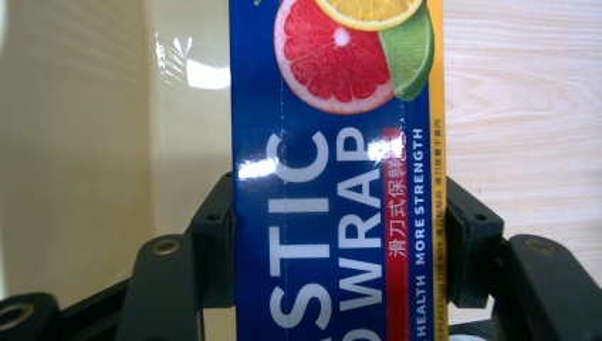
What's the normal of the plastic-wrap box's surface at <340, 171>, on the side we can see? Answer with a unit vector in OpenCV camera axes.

x=0.02, y=-0.02, z=-1.00

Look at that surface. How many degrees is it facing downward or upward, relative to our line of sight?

Upward by 1 degree.

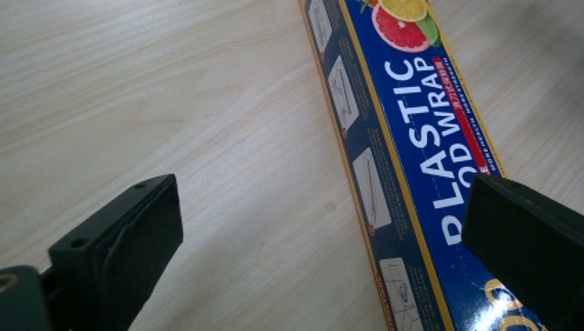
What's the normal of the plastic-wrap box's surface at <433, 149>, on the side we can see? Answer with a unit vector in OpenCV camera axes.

x=0.16, y=-0.34, z=-0.93

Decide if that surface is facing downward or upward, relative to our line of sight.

Upward.

